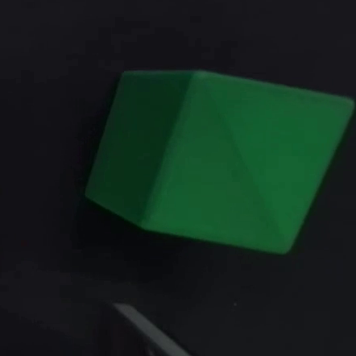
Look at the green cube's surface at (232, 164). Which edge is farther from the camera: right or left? right
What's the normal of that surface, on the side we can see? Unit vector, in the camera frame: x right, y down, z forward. x=0.41, y=0.21, z=-0.89
